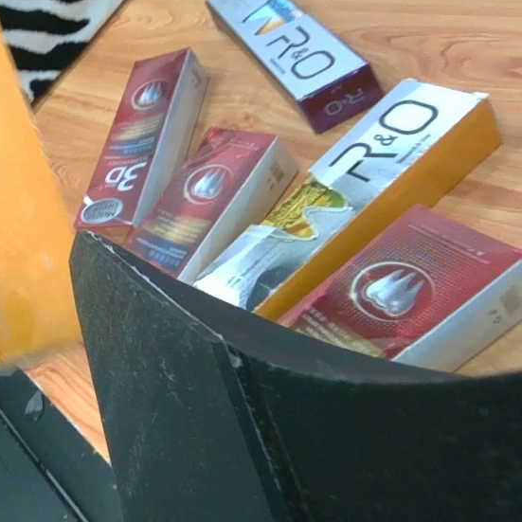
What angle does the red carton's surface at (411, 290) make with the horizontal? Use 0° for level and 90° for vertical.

1 deg

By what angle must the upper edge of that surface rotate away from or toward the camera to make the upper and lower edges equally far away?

turn it toward the camera by 30 deg

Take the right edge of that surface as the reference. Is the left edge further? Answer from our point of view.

yes

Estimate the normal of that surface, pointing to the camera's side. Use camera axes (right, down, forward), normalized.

[-0.34, -0.52, -0.78]

